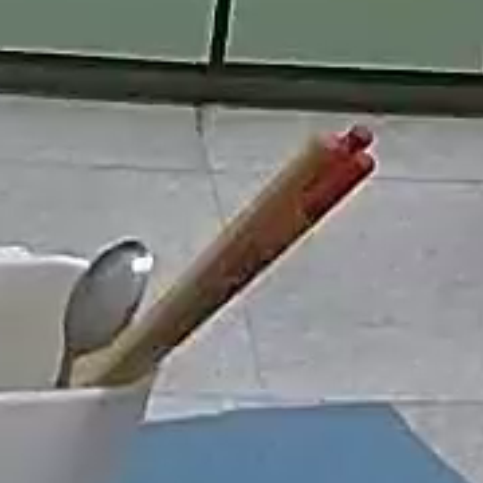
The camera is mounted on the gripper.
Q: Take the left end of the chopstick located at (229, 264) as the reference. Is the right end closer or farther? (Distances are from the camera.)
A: closer
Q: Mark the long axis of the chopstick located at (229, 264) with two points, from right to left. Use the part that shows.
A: (368, 129) and (86, 395)
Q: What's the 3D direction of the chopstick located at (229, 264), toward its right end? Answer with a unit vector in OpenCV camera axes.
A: x=0.60, y=-0.58, z=-0.55
